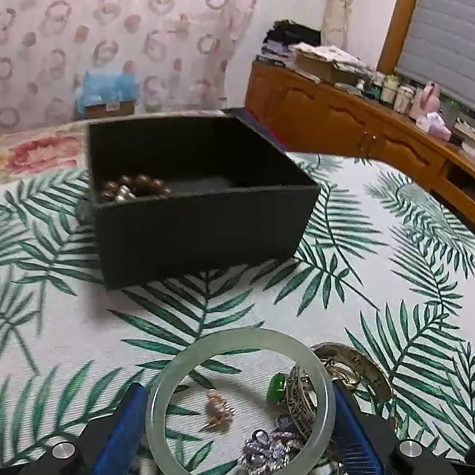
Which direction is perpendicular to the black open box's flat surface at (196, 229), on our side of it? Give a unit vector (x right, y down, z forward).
x=0.40, y=0.63, z=-0.66

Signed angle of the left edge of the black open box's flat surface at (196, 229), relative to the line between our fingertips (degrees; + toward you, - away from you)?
24

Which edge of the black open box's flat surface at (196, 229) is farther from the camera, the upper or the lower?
Lower.

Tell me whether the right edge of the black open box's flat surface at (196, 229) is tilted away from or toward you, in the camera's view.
Away.

